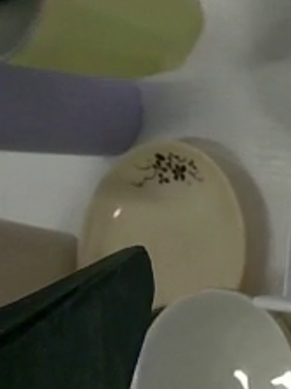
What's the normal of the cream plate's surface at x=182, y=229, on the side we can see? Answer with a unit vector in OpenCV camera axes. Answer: [-0.70, -0.08, -0.71]
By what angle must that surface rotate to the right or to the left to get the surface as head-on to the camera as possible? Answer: Turn it 42 deg to the right
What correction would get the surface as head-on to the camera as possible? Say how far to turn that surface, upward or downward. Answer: Turn it 3 deg downward
